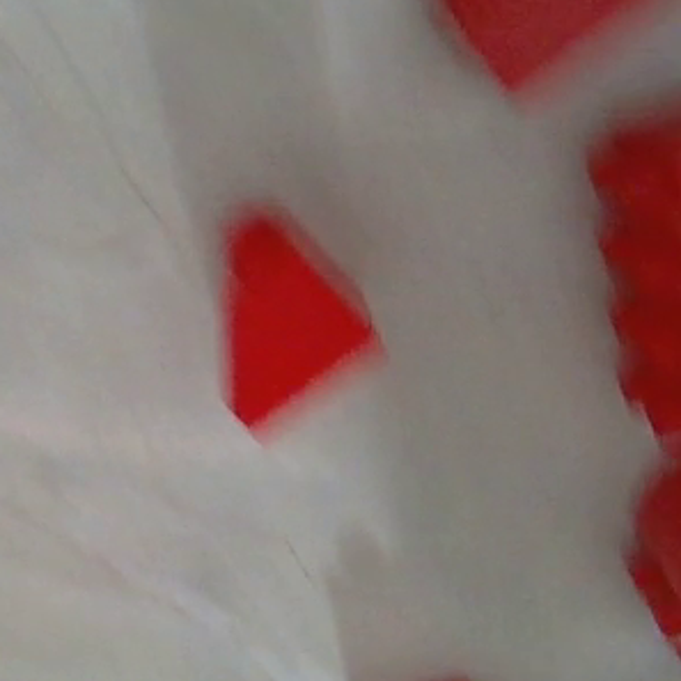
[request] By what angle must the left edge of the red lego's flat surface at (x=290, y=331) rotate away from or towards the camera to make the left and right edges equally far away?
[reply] Turn it 3° away from the camera.
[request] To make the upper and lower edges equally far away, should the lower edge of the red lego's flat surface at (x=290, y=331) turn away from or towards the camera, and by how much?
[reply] Turn it 20° towards the camera.
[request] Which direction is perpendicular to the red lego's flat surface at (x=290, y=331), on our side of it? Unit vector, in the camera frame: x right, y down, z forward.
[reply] x=0.10, y=0.35, z=-0.93
